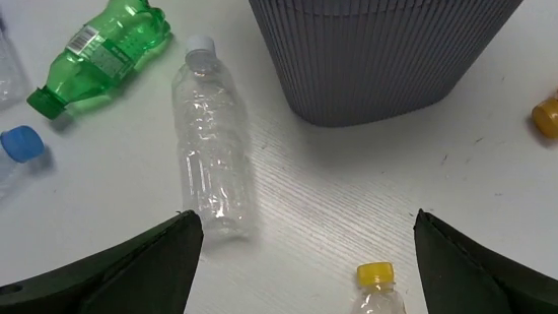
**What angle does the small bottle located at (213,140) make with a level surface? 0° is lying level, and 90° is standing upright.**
2 degrees.

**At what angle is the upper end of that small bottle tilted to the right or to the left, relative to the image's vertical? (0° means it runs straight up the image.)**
9 degrees to the left.

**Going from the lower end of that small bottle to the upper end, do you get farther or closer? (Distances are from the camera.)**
Farther.

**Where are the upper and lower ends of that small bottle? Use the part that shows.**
(196,35) and (229,239)

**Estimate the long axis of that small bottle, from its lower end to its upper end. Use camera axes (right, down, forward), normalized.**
(-0.19, -0.93, 0.32)

